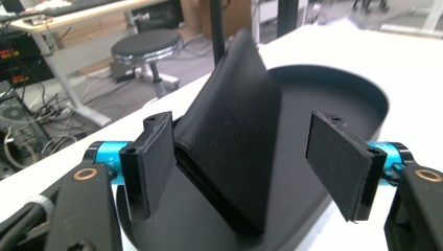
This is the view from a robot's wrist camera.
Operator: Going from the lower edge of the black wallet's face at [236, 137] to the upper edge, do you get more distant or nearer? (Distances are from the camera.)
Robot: More distant.
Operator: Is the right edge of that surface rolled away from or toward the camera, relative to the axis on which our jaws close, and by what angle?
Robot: 53 degrees away.
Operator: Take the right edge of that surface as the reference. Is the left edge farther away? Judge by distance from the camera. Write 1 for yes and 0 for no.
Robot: 0
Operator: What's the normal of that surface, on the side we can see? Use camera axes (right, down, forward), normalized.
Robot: [0.80, -0.25, -0.54]
